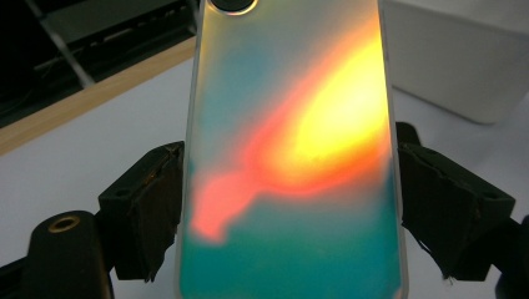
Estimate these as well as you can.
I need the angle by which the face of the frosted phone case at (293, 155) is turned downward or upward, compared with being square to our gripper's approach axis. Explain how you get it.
Normal (right, down, forward): x=-0.02, y=-0.20, z=-0.98
Fingers: x=0.00, y=-0.30, z=0.95
Result: Upward by 29°

